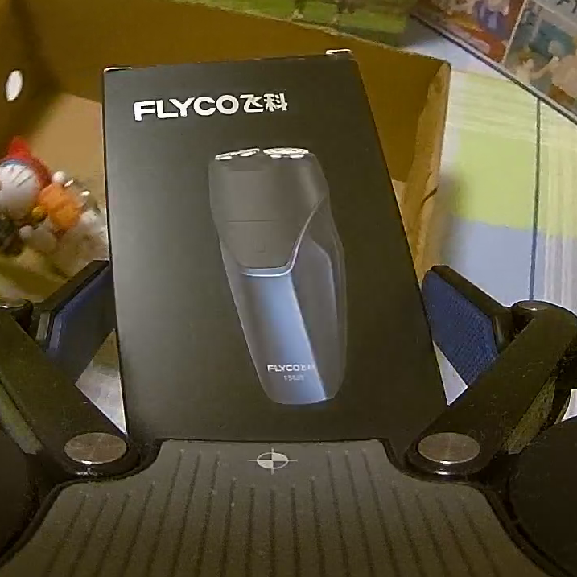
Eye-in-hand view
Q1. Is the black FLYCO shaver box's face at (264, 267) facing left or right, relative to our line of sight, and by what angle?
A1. right by 3°

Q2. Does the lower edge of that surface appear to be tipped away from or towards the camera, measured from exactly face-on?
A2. towards the camera

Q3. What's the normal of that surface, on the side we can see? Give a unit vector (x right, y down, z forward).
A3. [0.08, -0.33, -0.94]

